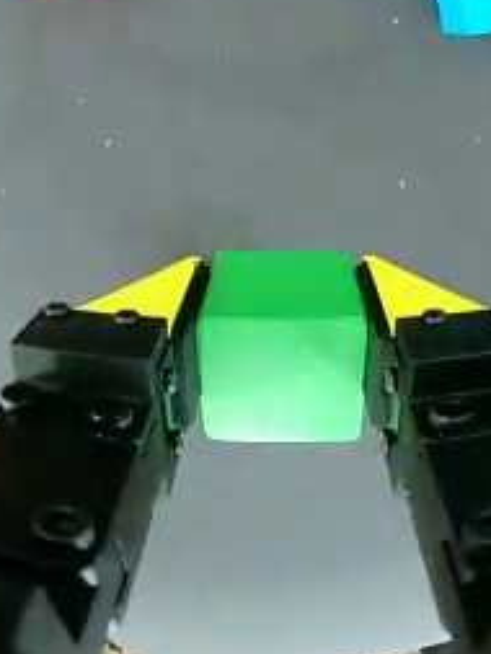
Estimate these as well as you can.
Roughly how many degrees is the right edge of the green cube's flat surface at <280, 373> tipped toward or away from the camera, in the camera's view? Toward the camera by 4°.
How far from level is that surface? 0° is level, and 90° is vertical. 2°.
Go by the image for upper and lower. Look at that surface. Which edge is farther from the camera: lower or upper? The lower edge.
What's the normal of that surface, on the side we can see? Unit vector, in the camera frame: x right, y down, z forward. x=-0.12, y=0.51, z=-0.85
